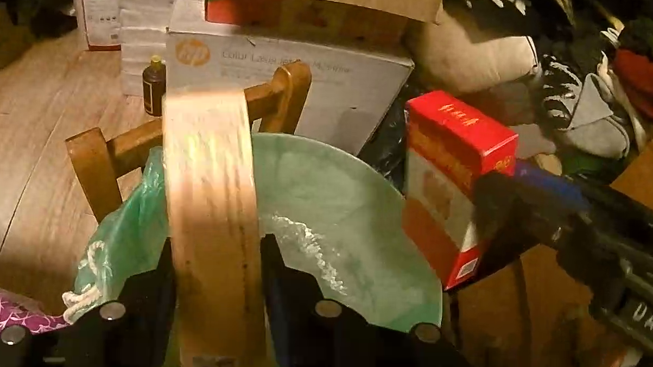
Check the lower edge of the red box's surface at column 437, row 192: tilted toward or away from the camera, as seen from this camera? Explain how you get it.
Normal (right, down, forward): [-0.91, 0.31, -0.26]
Result: Away.

